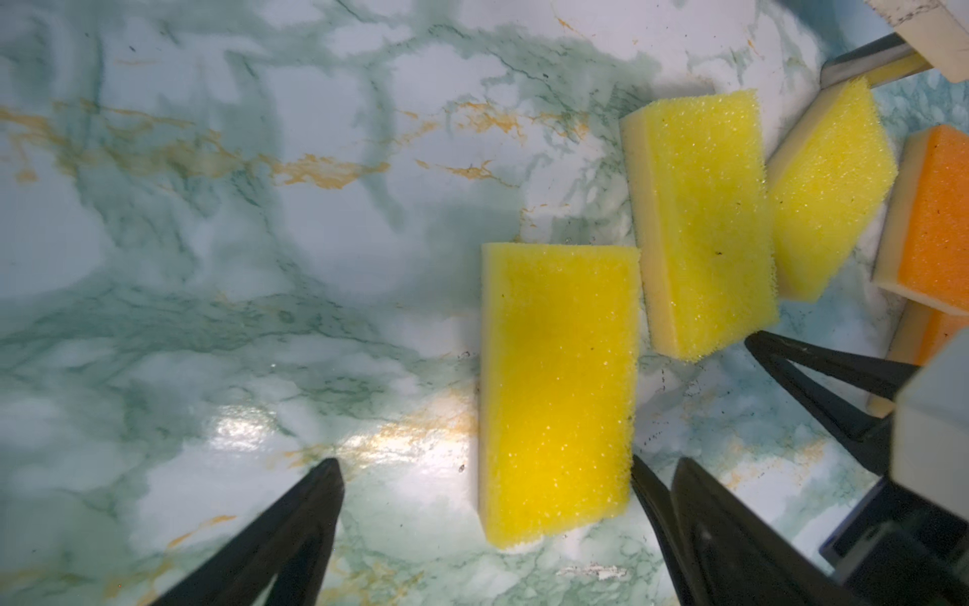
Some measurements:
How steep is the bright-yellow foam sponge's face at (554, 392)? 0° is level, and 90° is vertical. 2 degrees
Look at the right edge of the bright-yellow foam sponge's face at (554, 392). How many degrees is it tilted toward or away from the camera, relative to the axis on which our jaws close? away by 18 degrees
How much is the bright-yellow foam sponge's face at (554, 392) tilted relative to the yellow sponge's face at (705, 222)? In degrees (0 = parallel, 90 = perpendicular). 2 degrees
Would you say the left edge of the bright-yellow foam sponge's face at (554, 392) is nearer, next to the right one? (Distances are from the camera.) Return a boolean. true
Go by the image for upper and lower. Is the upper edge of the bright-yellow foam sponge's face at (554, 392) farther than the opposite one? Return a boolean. false
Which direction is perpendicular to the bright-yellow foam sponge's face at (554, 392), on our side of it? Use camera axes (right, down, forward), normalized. [0.27, 0.12, -0.96]
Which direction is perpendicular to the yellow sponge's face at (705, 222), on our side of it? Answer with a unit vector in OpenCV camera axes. [0.29, 0.12, -0.95]
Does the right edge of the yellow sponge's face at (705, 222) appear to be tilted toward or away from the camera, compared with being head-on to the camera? away
